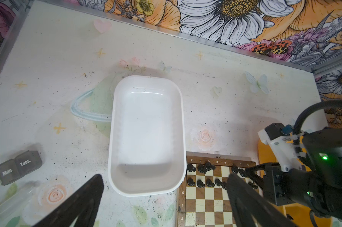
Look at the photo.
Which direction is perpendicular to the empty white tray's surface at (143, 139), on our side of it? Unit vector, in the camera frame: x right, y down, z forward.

x=0.27, y=-0.24, z=-0.93

